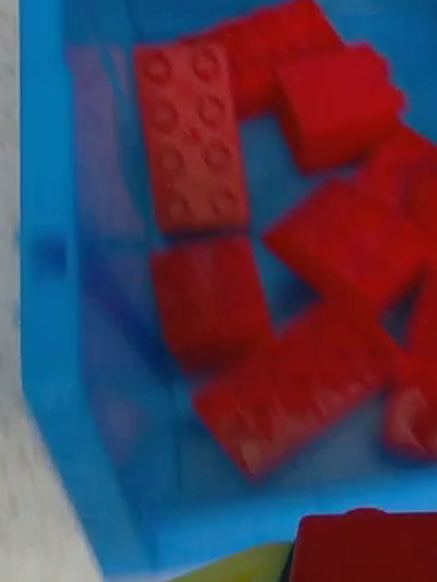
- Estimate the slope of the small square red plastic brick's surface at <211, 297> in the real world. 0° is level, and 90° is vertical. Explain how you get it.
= Normal (right, down, forward): [-0.08, -0.28, -0.96]
Up: [-0.10, -0.38, -0.92]
Result: 6°
